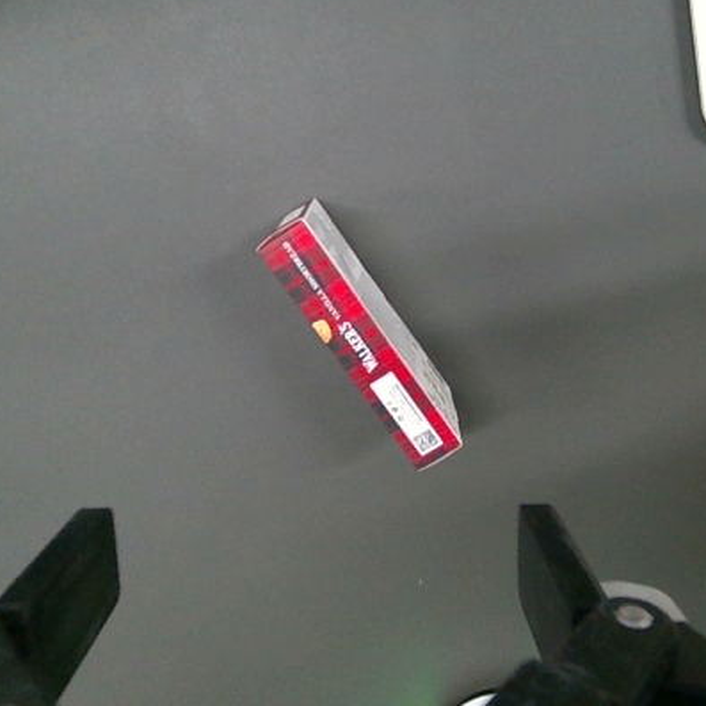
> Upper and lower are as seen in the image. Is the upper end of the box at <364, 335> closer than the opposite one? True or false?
True
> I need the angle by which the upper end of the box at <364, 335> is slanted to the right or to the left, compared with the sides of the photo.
36 deg left
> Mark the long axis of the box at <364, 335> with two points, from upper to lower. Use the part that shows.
<281, 219> and <450, 454>
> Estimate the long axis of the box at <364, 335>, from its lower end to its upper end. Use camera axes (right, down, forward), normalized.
(-0.57, -0.77, -0.28)
